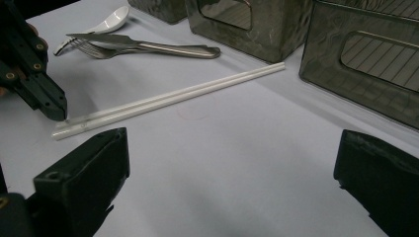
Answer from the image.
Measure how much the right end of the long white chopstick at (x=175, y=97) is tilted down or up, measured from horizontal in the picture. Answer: 16 degrees up.
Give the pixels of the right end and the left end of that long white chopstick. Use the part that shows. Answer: (x=284, y=65) and (x=50, y=133)
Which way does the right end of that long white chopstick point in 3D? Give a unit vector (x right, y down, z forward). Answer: [0.96, -0.29, 0.06]
